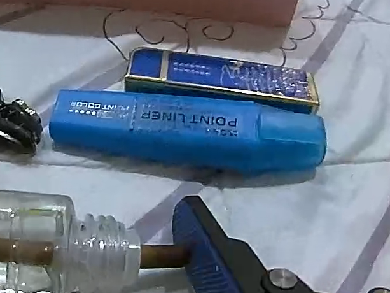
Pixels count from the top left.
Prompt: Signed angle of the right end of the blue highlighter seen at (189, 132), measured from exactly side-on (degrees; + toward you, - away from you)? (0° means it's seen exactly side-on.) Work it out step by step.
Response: Ends: right (325, 150); left (50, 113)
Axis, left to right (right, down, forward): [0.99, 0.14, 0.06]
Result: -3

